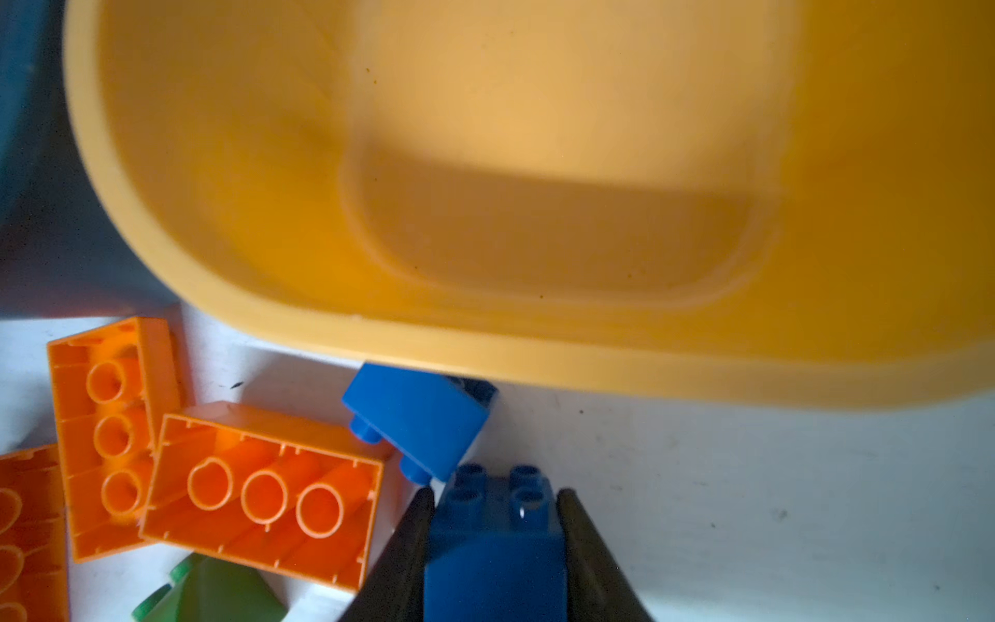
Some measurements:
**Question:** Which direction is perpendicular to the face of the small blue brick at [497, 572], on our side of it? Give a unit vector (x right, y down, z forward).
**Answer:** [-0.02, -0.18, -0.98]

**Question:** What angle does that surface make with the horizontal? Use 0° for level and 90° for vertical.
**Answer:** 9°.

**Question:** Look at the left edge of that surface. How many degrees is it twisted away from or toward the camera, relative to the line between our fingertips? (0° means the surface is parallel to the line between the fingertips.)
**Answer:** 2° away from the camera.

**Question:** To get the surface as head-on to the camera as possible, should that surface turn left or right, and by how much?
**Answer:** Turn it 1° right.

